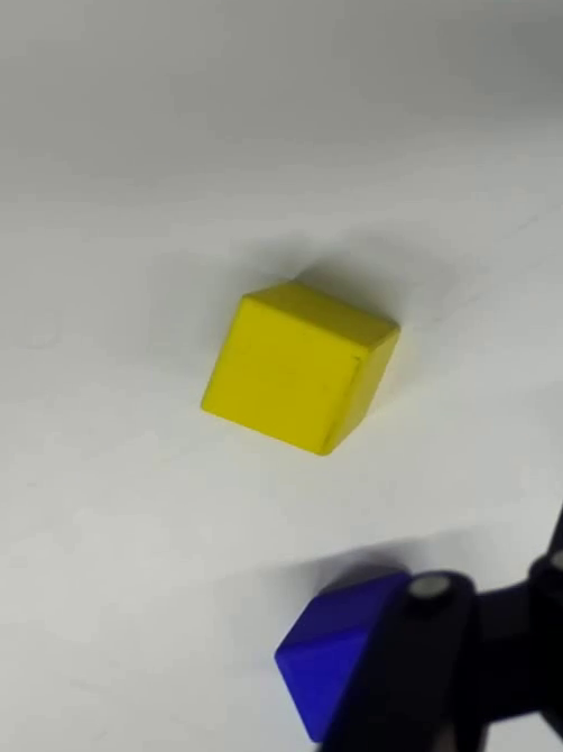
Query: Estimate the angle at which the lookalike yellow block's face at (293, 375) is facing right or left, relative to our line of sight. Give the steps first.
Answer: Normal (right, down, forward): (-0.34, 0.22, -0.91)
Result: left by 20°
